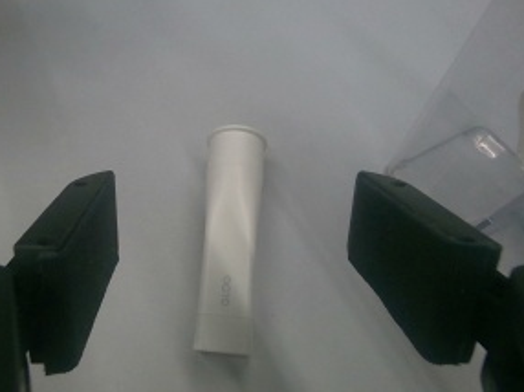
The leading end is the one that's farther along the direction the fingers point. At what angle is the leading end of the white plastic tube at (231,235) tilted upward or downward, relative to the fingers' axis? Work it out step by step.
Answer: Ends: upper (240,126); lower (220,353)
Axis, lower to upper (right, down, forward): (0.05, -0.91, 0.42)
Fingers: (-0.17, -0.36, 0.92)
Result: 45° up
